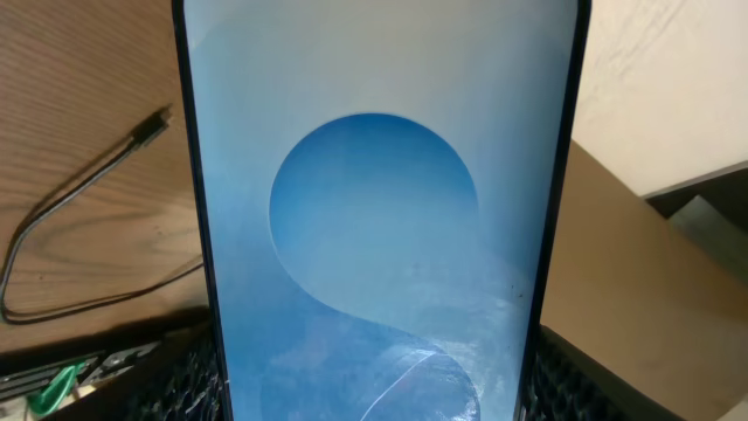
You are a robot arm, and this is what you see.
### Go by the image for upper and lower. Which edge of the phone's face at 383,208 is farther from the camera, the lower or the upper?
Lower.

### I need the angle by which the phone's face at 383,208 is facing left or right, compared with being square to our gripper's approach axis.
0 deg.

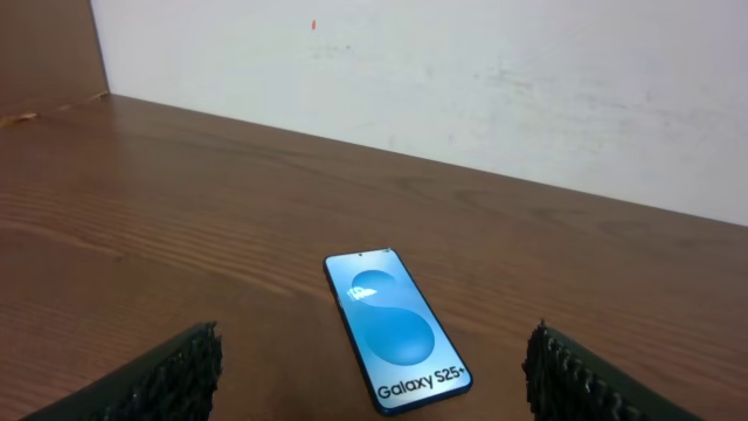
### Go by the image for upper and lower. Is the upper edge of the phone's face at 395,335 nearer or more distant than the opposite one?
More distant.

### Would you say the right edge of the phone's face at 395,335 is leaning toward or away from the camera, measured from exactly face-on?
Away.

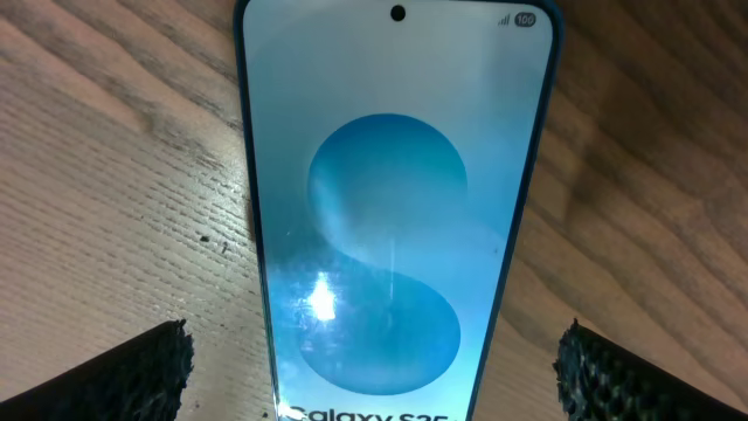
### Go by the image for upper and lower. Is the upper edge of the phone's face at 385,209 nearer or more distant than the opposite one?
Nearer.

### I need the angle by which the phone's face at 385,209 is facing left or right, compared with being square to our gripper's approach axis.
Left by 1 deg.

